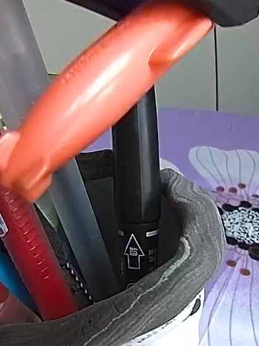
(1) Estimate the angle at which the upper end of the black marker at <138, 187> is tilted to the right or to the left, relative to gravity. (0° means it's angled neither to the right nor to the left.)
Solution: To the right by 3°
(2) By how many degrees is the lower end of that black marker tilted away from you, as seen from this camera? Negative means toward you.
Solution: 10
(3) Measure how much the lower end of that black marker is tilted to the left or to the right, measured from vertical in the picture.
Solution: To the right by 1°
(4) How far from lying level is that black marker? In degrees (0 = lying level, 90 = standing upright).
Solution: 69°
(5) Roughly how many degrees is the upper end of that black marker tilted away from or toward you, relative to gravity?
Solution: Away from me by 20°
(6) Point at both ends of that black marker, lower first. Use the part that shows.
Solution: <139, 288> and <135, 87>
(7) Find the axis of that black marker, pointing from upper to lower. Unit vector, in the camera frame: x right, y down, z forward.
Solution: (0.02, 0.99, 0.13)
